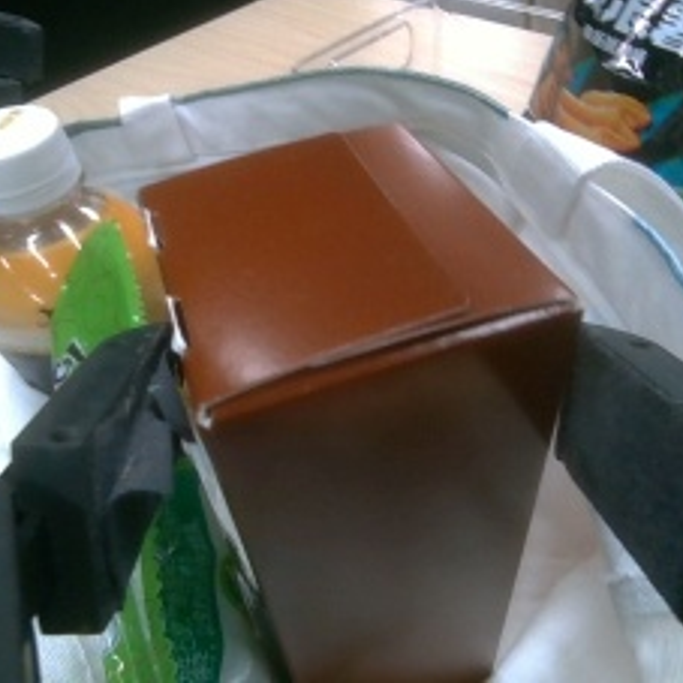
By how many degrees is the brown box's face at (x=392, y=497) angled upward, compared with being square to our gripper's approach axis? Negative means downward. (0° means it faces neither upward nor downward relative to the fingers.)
-19
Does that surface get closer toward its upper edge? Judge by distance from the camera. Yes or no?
Yes
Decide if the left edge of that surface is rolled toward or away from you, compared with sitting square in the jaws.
Toward me
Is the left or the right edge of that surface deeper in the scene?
The right edge
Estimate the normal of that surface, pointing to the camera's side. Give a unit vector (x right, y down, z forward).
[0.33, 0.60, -0.73]
